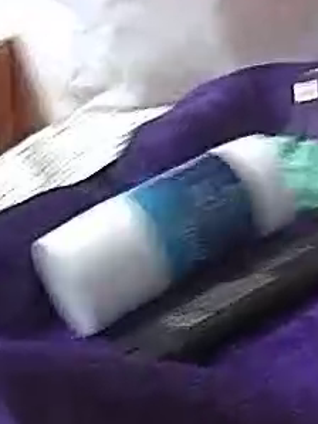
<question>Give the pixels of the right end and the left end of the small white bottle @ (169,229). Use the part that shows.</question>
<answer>(289,163) and (53,303)</answer>
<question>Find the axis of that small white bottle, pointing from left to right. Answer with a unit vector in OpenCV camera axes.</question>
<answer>x=0.82, y=-0.47, z=0.32</answer>
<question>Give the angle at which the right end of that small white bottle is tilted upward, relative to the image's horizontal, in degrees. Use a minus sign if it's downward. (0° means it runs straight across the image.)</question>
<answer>31</answer>
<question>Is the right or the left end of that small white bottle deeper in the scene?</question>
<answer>the right end</answer>
